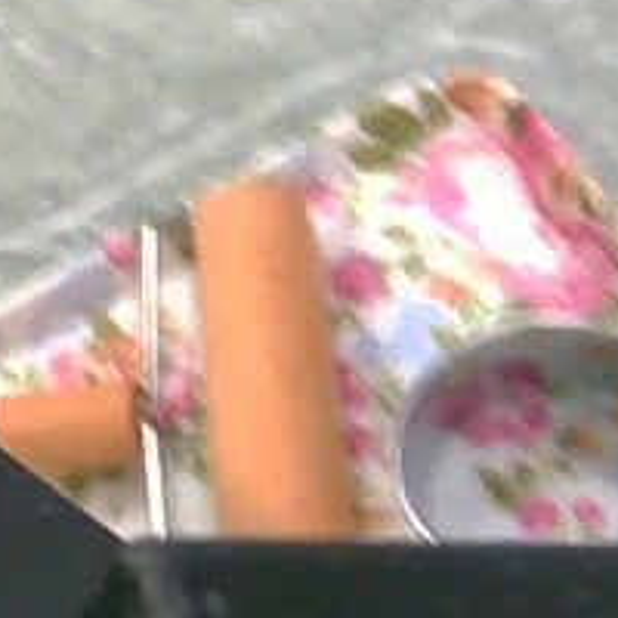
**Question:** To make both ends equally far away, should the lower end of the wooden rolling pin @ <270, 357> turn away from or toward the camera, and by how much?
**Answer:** turn it away from the camera by 26°

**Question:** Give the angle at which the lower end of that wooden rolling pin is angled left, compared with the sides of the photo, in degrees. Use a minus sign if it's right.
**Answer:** -4

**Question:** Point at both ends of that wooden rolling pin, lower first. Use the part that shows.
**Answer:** <281, 539> and <259, 181>

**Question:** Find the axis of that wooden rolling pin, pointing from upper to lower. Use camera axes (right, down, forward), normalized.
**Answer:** x=0.06, y=0.89, z=-0.46

